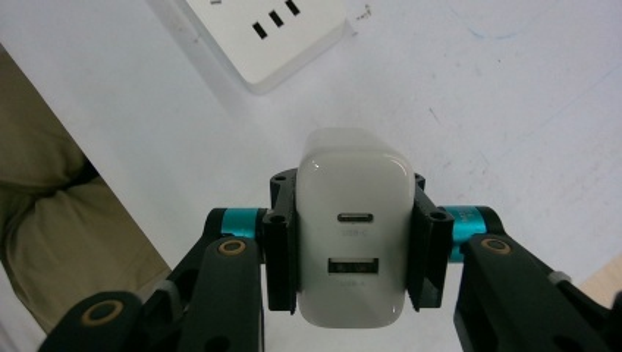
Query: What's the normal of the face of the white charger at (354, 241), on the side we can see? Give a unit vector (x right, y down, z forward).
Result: (-0.01, 0.24, -0.97)
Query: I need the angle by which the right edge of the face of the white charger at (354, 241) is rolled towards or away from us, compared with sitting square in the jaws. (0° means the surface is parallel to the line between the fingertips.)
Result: Towards us by 1°
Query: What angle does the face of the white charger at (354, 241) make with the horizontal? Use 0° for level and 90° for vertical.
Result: 15°
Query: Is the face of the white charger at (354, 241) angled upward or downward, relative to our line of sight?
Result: Downward
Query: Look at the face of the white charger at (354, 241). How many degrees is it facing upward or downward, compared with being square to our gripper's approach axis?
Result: Upward by 4°
